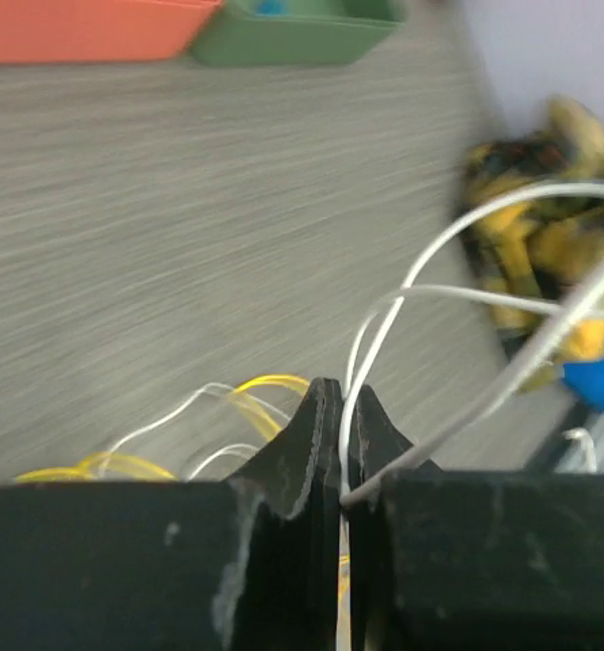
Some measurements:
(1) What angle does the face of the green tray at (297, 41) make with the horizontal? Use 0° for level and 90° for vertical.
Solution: 89 deg
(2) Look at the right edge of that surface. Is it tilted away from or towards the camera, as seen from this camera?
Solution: away from the camera
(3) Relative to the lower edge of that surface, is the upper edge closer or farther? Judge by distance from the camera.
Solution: closer
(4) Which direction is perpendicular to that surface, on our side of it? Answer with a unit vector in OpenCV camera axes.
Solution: (0.39, 0.92, 0.08)
